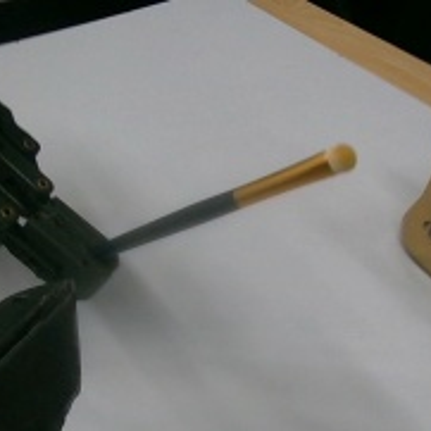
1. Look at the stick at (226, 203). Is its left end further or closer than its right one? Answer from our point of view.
further
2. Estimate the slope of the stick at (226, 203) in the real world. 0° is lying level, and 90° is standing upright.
35°
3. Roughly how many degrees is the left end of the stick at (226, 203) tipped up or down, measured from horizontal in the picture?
down by 21°
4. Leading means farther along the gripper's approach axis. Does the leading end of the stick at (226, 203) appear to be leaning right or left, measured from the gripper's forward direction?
left
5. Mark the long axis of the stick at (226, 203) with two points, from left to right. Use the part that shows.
(100, 251) and (356, 153)
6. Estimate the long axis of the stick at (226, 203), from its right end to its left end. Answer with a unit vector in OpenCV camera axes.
x=-0.79, y=0.29, z=0.53
